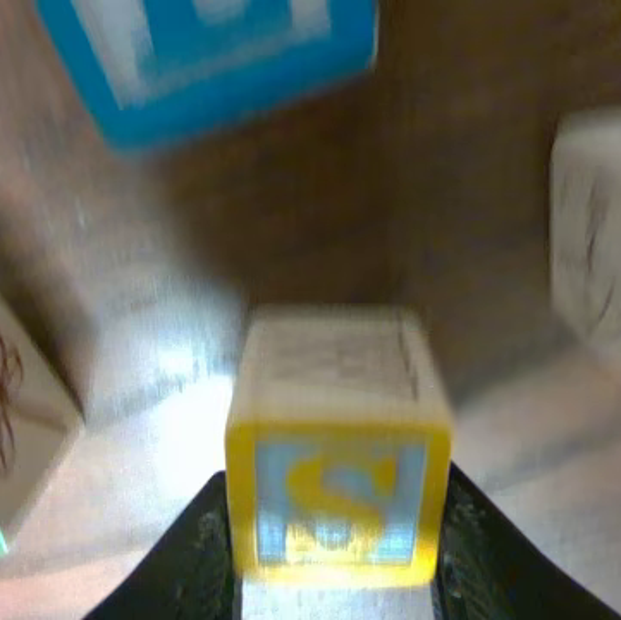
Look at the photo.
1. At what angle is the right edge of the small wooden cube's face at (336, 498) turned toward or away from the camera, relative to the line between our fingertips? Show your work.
Normal (right, down, forward): x=-0.03, y=0.31, z=-0.95
Line between the fingertips: x=1.00, y=0.01, z=-0.02
Result: 0 degrees
